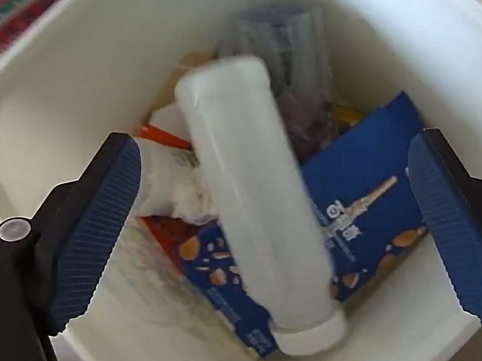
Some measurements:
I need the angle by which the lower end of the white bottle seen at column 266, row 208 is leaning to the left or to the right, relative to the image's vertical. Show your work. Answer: Ends: lower column 324, row 351; upper column 213, row 61
Result: 21° right
